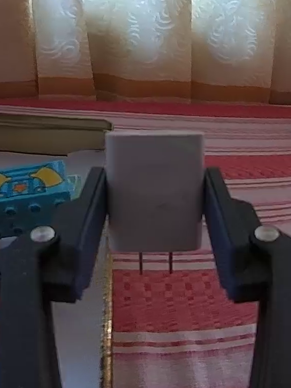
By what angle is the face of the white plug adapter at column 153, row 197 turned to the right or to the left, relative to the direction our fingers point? 1 degree left
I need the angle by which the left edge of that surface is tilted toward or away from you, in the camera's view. 0 degrees
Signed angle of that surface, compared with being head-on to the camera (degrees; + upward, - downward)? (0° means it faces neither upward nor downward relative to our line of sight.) -15
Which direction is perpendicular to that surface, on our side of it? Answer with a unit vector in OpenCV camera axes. (-0.03, 0.26, -0.97)
